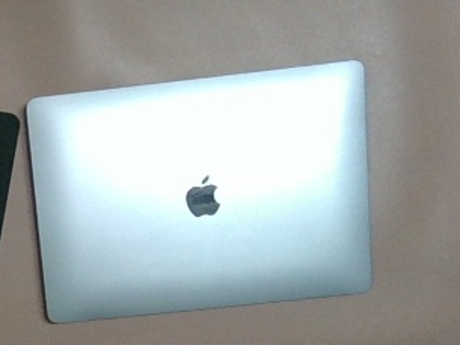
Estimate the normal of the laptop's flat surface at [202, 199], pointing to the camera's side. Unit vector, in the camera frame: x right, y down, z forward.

x=0.33, y=-0.05, z=-0.94

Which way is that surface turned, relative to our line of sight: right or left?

Right

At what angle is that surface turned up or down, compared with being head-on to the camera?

1 degree up

